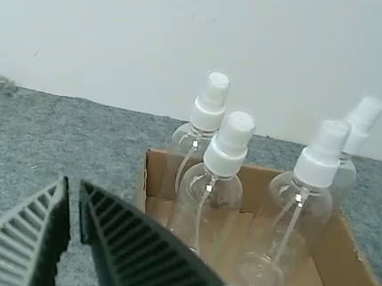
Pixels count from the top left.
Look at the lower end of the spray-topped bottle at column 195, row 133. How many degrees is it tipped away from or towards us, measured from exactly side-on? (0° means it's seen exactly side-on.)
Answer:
39° away from us.
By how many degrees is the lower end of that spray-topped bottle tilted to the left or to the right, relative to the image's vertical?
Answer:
29° to the left.
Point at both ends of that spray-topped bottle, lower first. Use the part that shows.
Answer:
column 164, row 189 and column 227, row 75
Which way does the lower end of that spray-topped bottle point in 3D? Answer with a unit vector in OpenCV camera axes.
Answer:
[-0.37, 0.68, 0.63]
